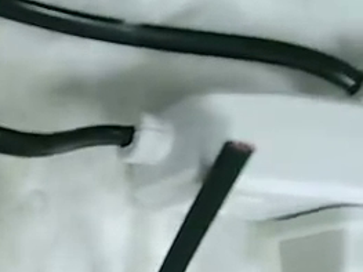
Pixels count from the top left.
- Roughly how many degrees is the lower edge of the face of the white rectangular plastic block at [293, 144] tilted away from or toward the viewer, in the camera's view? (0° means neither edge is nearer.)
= toward by 17°
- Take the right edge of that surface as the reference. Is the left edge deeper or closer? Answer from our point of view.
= closer
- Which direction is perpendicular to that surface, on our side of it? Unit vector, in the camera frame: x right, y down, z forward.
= [0.43, -0.27, -0.86]
